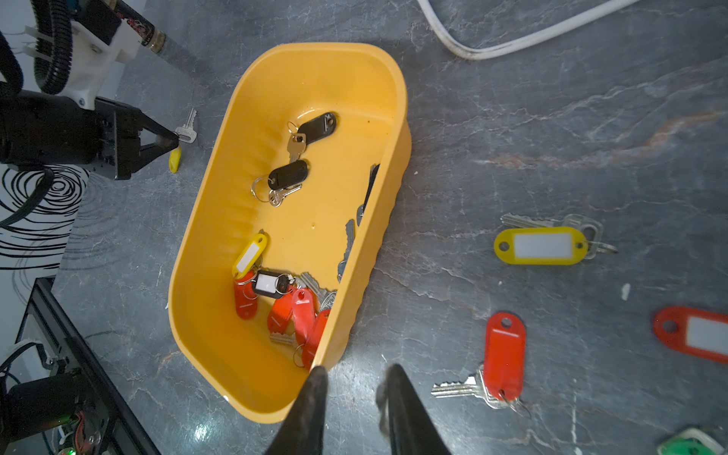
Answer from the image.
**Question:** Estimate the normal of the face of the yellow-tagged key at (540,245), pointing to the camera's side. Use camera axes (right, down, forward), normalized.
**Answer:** [-0.44, -0.15, -0.89]

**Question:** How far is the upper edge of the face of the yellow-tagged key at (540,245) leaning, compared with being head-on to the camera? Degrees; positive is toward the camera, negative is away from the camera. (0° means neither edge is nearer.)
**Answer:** -5

